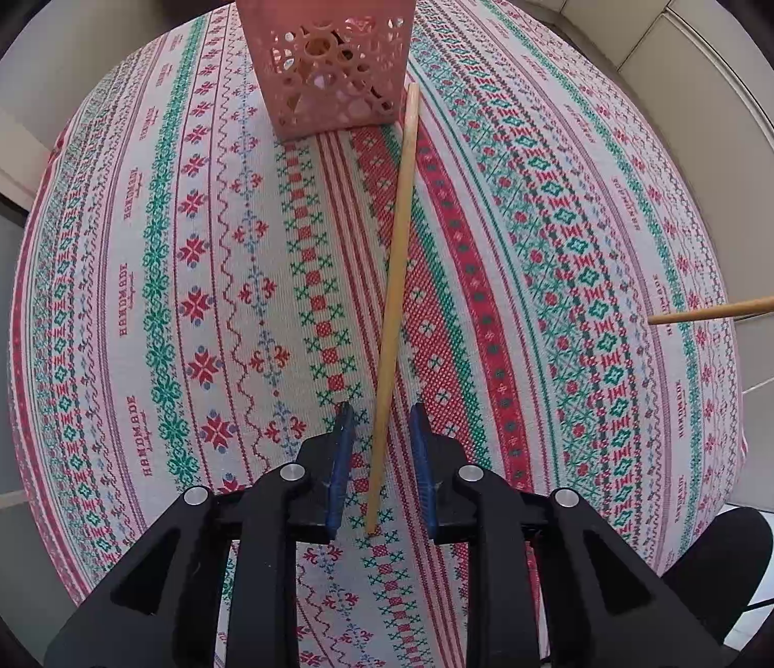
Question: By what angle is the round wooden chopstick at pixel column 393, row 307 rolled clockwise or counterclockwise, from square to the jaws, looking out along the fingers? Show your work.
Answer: Ends: upper column 415, row 82; lower column 369, row 534
Axis, lower to upper (right, down, forward): (0.10, -0.98, 0.14)
Fingers: (-0.02, -0.26, 0.97)
Result: clockwise by 6 degrees

